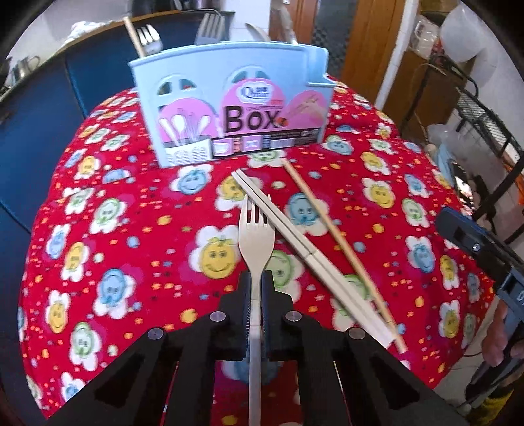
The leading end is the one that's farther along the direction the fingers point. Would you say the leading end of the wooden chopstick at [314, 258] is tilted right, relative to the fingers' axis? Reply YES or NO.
NO
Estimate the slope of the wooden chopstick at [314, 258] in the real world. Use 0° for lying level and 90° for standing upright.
0 degrees
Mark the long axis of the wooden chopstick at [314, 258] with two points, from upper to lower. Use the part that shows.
[232, 172] and [390, 344]
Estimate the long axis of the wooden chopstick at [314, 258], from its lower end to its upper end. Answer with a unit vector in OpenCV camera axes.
[-0.63, -0.67, 0.40]
